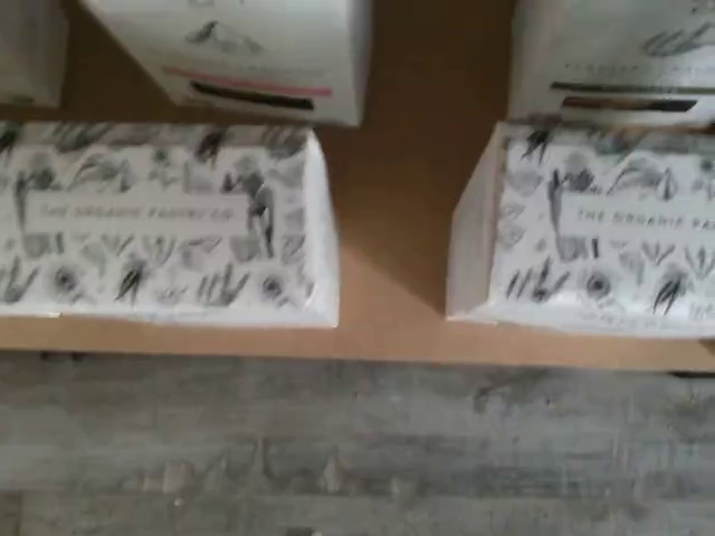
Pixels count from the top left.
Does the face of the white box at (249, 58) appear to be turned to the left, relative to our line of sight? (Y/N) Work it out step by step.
Normal (right, down, forward): [-0.13, 0.98, -0.12]
Result: Y
